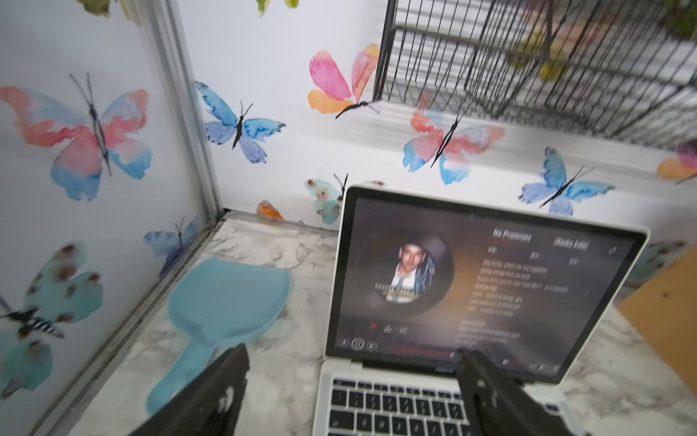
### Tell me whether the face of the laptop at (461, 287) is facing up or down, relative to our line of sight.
down

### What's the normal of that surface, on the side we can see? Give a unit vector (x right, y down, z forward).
[-0.05, 0.35, -0.94]

